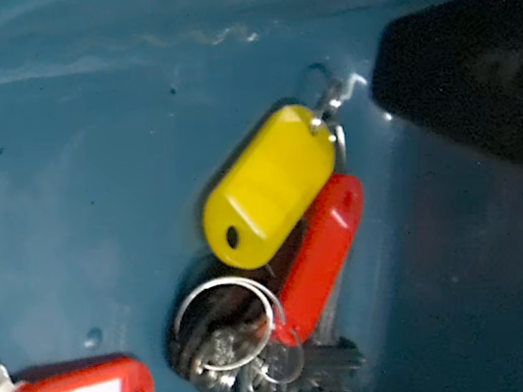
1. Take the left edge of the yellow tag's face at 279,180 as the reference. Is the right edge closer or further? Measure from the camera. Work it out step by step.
Normal (right, down, forward): (0.80, -0.03, -0.60)
Result: further
